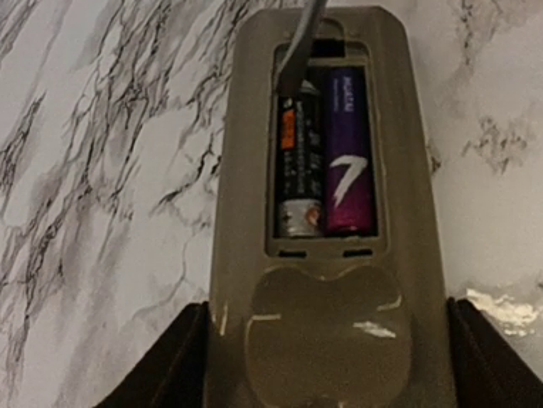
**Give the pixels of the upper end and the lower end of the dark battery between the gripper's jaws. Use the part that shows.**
(299, 81) and (300, 236)

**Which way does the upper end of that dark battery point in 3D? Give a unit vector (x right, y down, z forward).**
(0.02, -0.91, 0.41)

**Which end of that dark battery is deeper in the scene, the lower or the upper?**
Upper.

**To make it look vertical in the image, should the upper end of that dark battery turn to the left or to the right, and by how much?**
0°.

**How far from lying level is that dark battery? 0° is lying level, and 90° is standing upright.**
3°.

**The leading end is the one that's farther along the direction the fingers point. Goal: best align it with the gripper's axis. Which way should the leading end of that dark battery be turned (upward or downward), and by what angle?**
Turn it down by 27°.

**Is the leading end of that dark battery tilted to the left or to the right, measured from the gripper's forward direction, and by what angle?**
Left by 2°.

